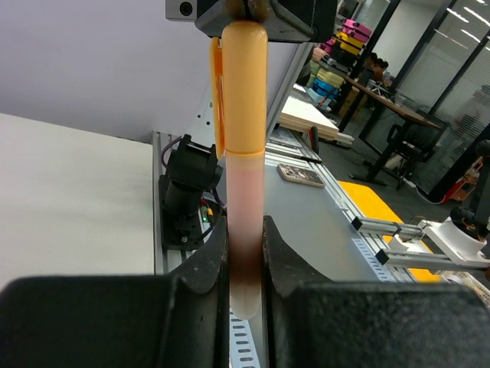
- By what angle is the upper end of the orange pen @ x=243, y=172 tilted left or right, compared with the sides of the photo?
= left by 4°
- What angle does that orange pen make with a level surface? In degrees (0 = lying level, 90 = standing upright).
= 62°
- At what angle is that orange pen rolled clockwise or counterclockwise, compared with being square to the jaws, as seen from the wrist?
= counterclockwise by 3°
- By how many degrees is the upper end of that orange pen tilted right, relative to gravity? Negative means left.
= -27
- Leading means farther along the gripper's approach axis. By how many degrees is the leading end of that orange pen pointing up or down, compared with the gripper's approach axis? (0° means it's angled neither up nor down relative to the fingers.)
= up by 59°
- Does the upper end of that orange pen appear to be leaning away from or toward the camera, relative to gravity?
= away
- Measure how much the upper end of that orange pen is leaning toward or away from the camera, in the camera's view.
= toward by 21°
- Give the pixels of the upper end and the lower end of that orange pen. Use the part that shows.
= x=233, y=21 and x=253, y=318
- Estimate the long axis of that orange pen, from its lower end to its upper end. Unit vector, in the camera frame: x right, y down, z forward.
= [-0.06, -0.94, -0.32]
